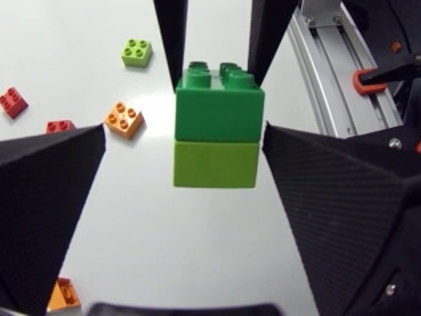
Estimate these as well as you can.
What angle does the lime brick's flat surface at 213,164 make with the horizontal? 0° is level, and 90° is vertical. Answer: 48 deg
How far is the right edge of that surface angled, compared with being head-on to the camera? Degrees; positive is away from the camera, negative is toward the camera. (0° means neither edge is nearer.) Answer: 2
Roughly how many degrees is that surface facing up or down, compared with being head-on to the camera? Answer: Down by 27 deg
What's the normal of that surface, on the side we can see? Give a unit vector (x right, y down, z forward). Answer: x=0.03, y=0.44, z=-0.90
